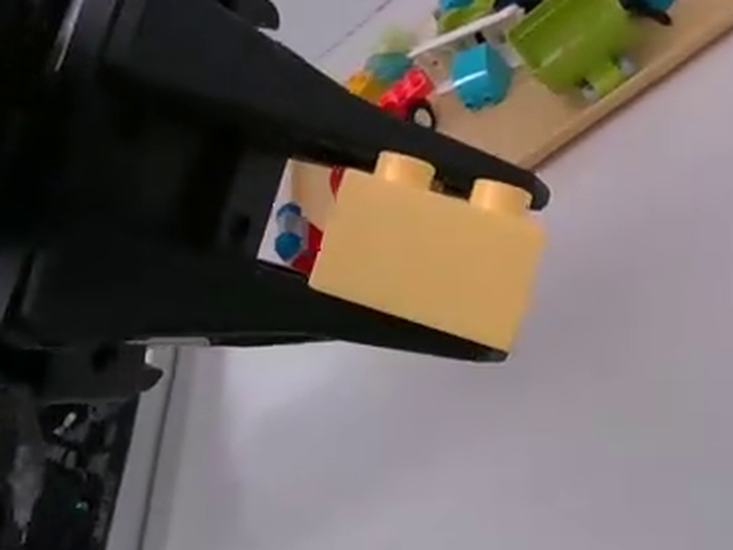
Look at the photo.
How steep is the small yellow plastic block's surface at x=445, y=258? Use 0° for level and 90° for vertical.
51°
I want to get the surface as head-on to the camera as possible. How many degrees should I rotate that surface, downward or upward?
Turn it up by 1°
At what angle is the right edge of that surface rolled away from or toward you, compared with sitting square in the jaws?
Toward by 8°
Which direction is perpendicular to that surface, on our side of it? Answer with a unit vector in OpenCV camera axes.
x=-0.19, y=0.04, z=-0.98
